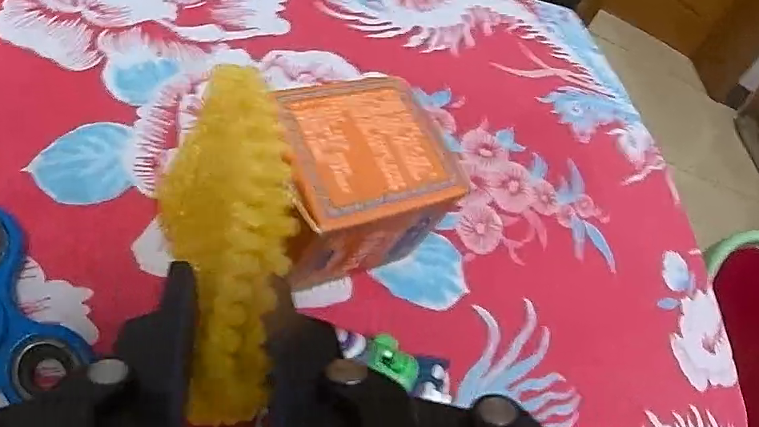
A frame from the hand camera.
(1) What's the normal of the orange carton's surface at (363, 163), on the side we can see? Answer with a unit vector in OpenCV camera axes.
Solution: (0.37, -0.45, -0.81)
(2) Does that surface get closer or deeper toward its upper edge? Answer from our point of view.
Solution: Deeper
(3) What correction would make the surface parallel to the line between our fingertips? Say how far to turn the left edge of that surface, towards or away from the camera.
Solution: Turn it away from the camera by 6 degrees
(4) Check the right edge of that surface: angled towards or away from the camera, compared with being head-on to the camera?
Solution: Away
